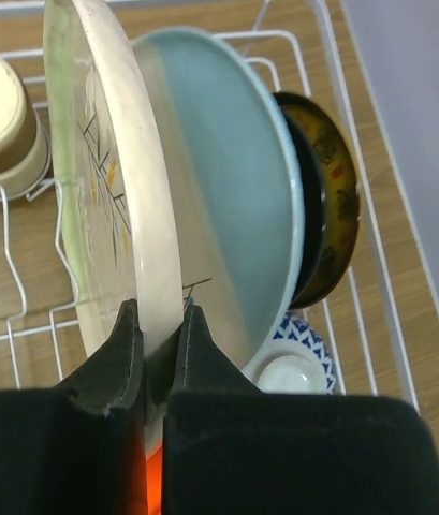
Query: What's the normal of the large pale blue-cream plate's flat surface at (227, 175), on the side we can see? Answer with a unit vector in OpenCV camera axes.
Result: [-0.72, 0.15, -0.68]
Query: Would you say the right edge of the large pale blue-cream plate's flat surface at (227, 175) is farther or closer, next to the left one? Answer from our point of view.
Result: closer
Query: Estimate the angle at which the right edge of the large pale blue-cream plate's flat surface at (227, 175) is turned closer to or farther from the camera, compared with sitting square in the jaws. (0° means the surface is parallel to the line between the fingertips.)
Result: 51 degrees closer to the camera
